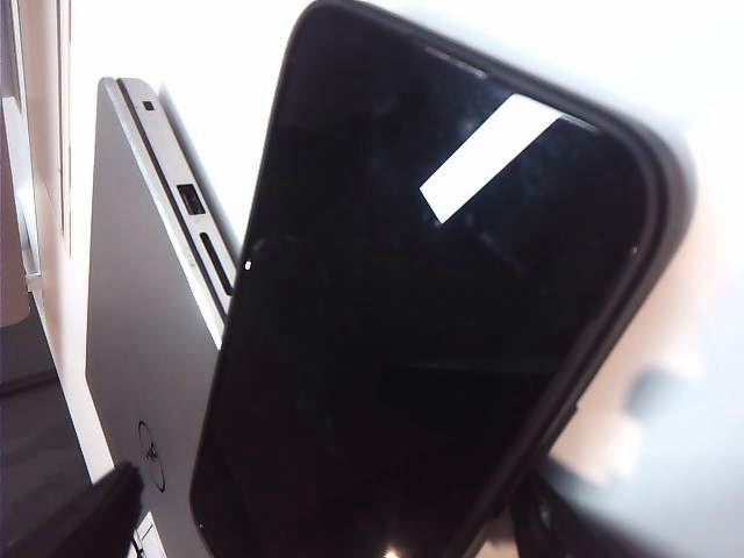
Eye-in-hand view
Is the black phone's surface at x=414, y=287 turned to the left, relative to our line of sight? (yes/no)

Yes

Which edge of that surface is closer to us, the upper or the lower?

The upper edge

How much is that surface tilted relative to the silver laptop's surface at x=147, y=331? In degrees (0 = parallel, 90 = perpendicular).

6°

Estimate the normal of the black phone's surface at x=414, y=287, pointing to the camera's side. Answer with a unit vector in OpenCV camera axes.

[-0.75, 0.15, -0.65]

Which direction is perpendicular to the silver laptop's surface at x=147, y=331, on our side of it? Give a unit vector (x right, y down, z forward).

[-0.78, 0.21, -0.59]

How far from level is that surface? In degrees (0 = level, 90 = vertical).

1°

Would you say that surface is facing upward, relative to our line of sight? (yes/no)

No

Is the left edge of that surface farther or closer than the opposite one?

Farther

